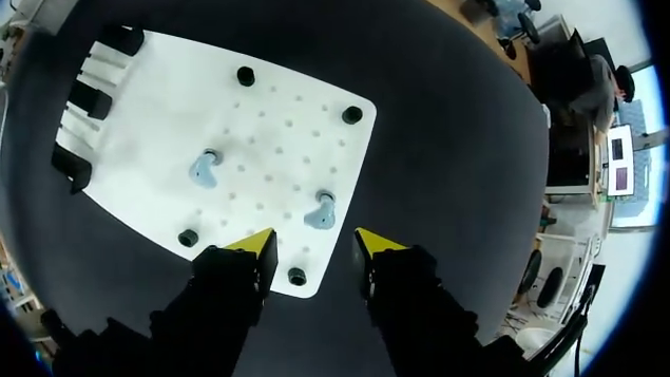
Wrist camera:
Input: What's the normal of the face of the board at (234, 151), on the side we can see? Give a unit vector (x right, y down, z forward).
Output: (0.26, 0.06, -0.96)
